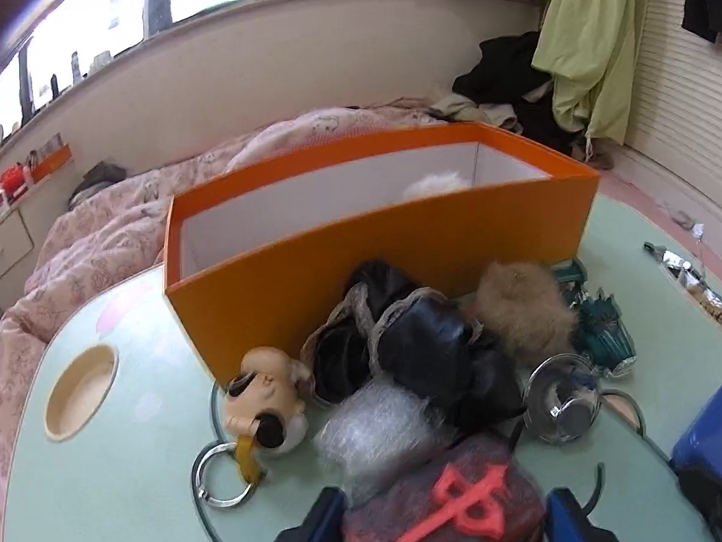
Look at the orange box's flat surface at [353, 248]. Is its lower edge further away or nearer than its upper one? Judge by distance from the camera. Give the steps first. Normal (right, down, forward): [0.37, 0.52, -0.77]
Result: further away
